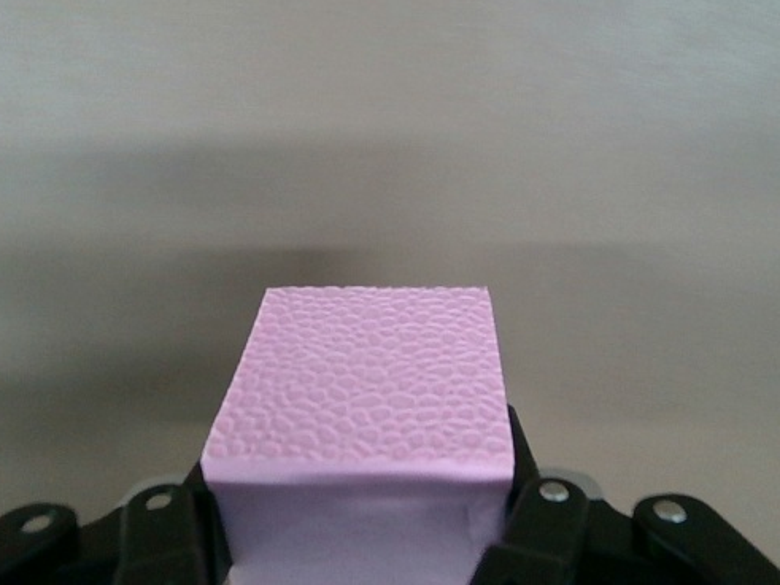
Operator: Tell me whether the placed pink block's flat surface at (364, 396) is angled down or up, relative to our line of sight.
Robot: up
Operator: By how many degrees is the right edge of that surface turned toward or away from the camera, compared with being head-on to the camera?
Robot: toward the camera by 3°
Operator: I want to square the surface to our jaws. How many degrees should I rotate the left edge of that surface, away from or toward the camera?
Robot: turn it away from the camera by 1°
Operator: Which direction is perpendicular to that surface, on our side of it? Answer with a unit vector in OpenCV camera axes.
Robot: x=-0.01, y=-0.83, z=-0.55
